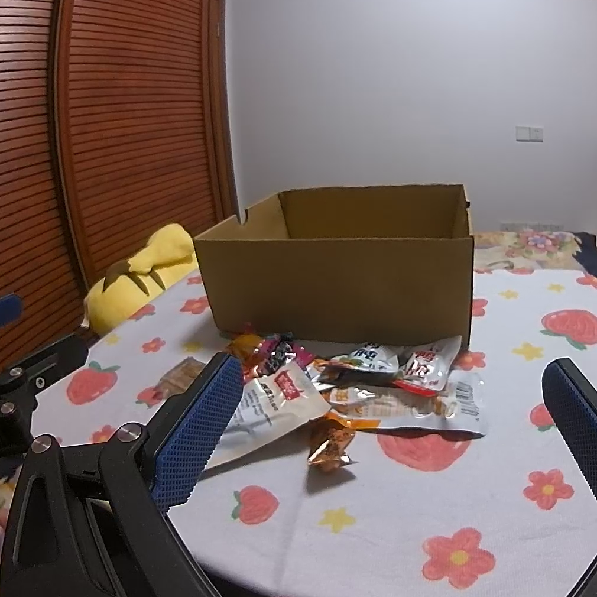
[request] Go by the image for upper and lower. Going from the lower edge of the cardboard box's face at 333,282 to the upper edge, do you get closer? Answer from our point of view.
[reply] yes
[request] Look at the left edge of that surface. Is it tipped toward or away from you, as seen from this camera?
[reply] away
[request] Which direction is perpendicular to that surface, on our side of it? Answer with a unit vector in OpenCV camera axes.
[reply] (-0.37, 0.52, -0.77)
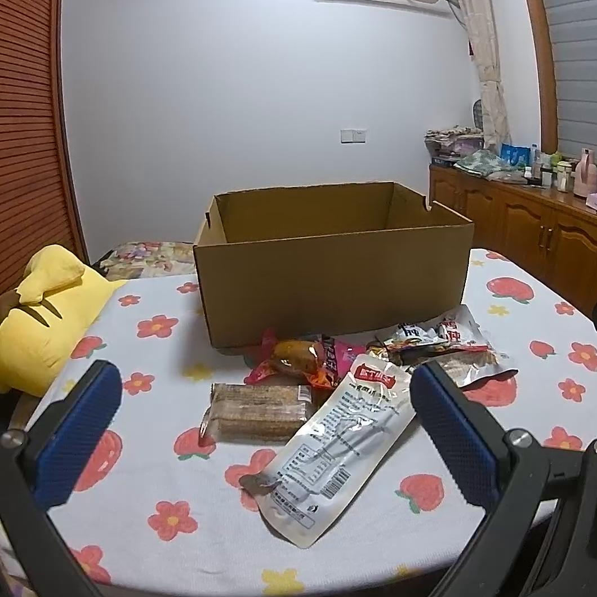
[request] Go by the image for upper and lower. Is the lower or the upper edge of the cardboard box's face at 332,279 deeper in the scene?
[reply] lower
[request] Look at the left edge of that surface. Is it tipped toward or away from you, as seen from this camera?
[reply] toward
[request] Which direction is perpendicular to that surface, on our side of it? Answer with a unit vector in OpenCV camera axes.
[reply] (0.15, 0.52, -0.84)
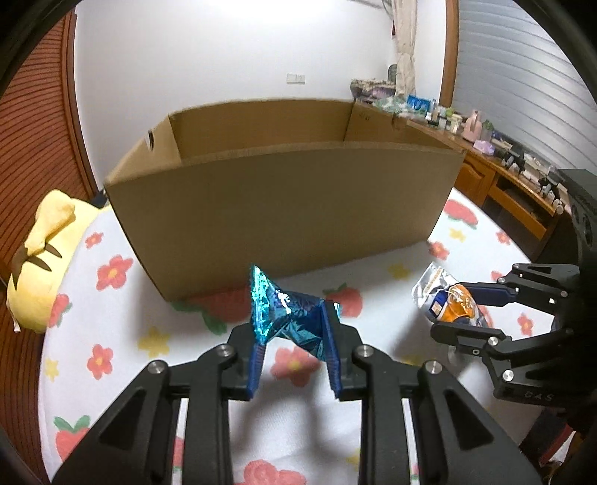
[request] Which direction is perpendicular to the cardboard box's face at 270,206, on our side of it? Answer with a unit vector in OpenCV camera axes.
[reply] (0.32, 0.69, -0.65)
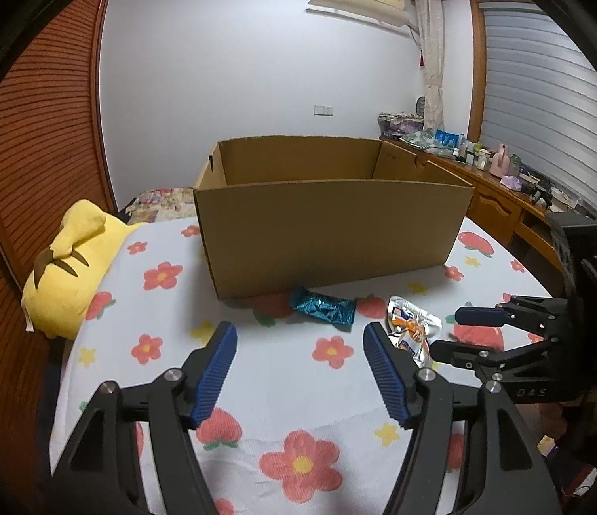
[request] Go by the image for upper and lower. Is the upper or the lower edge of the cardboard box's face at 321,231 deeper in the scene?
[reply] lower
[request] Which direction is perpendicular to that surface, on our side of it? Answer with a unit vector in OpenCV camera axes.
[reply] (0.23, 0.63, -0.74)
